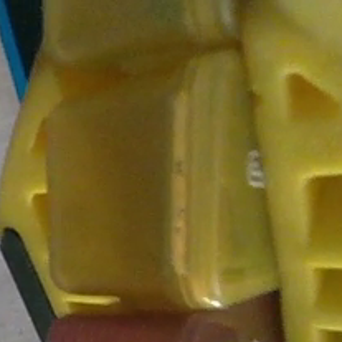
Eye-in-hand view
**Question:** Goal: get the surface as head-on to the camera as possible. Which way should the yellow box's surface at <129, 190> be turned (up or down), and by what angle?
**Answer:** turn it down by 1 deg

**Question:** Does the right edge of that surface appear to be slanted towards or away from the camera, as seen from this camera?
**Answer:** towards the camera

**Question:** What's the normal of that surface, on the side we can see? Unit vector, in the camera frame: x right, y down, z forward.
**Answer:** x=-0.45, y=-0.03, z=-0.89

